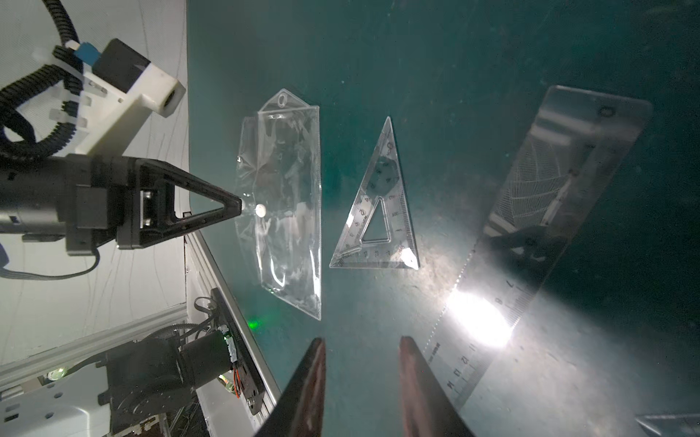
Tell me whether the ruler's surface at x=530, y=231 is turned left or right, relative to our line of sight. Left.
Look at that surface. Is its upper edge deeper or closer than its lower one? Closer.
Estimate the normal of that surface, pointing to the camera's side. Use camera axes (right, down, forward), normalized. x=-0.71, y=0.13, z=-0.69
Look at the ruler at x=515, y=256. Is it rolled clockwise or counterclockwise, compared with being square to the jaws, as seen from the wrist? Clockwise.
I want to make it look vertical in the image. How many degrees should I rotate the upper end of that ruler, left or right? Turn it left by 29 degrees.
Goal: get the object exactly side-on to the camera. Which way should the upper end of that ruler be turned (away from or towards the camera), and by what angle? Turn it away from the camera by 24 degrees.
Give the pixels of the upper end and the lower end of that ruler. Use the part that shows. x=605, y=93 and x=438, y=393
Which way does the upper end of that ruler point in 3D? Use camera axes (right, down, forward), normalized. x=0.23, y=-0.88, z=-0.41
